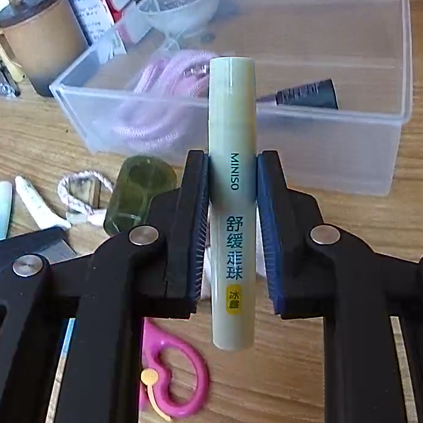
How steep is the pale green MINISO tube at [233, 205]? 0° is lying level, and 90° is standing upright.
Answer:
45 degrees
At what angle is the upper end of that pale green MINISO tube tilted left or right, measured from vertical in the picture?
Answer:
0 degrees
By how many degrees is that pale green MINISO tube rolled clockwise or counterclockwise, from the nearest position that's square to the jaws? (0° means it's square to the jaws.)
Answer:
0 degrees
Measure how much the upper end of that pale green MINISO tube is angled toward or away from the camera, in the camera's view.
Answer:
14 degrees toward the camera
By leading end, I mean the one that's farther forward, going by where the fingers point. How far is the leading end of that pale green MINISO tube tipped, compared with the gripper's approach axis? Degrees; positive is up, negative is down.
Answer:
66
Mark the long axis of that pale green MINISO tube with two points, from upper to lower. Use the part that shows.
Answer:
[233, 56] and [232, 351]
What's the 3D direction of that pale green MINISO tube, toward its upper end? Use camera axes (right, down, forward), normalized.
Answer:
x=0.00, y=-0.98, z=-0.22
